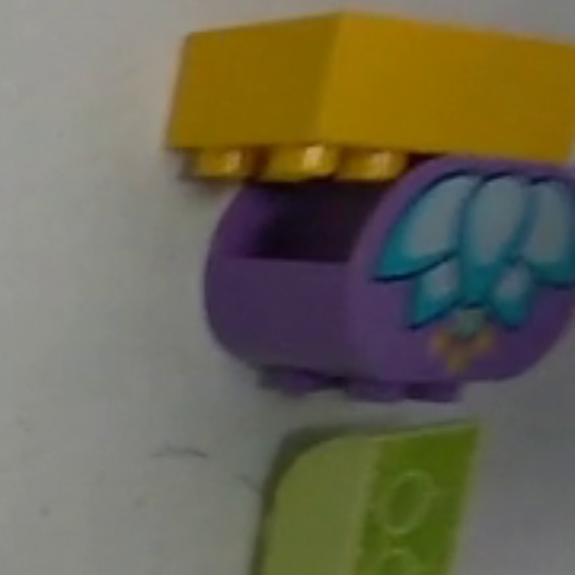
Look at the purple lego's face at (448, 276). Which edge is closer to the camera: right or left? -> left
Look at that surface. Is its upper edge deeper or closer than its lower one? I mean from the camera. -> closer
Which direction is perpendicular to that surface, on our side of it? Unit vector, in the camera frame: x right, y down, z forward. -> [0.74, 0.14, -0.65]
